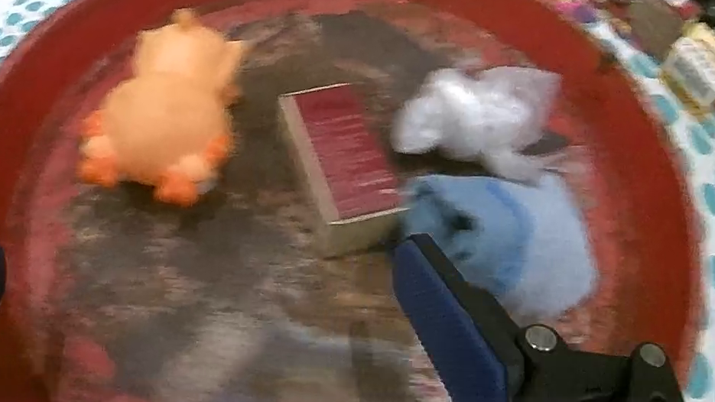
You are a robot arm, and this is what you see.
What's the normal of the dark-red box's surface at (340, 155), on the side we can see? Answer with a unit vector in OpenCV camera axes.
x=0.18, y=-0.50, z=-0.85
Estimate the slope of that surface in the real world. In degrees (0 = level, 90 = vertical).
1 degree
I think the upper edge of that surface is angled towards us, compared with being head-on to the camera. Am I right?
no
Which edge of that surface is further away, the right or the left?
right
